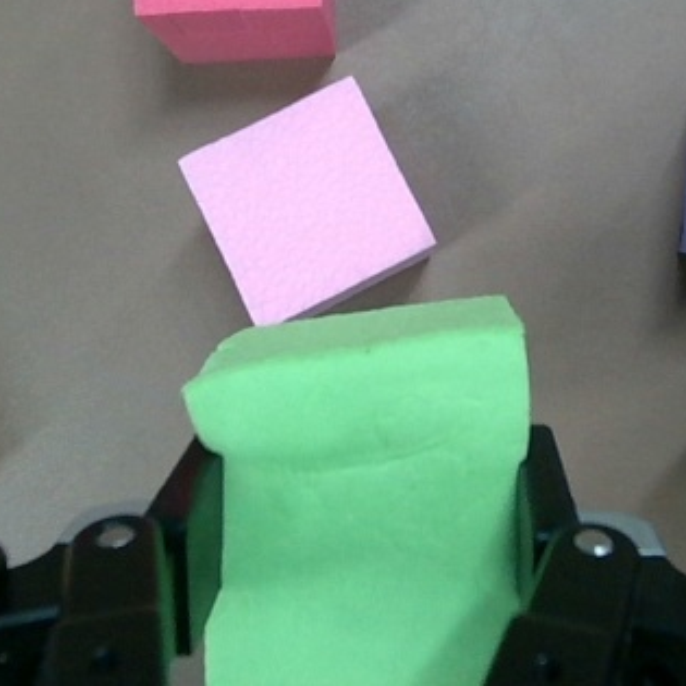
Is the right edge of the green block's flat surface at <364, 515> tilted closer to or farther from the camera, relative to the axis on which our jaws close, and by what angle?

Farther by 2°.

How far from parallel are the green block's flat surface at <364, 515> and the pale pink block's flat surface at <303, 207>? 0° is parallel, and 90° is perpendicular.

6°.

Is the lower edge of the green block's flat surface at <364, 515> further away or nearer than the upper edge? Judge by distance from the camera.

Further away.

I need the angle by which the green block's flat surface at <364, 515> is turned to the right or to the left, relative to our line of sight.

Left by 3°.

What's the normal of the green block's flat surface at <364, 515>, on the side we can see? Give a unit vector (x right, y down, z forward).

(-0.07, 0.15, -0.99)

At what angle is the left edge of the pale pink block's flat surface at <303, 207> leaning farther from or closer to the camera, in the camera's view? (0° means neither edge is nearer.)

Farther by 7°.

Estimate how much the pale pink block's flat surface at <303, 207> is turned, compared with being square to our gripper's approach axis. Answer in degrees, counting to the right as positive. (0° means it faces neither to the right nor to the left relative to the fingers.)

2

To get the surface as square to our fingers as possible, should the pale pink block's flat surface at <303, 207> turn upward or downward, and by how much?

Turn it down by 13°.

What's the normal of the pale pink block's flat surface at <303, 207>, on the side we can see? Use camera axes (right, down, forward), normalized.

(-0.07, 0.05, -1.00)

